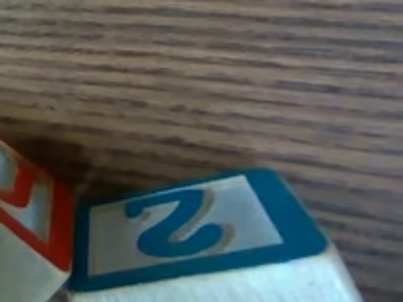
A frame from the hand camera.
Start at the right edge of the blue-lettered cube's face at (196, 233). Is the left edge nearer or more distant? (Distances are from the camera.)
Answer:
More distant.
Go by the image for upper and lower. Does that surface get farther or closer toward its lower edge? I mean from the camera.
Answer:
Closer.
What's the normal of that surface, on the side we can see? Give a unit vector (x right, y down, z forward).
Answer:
[-0.31, -0.90, -0.32]
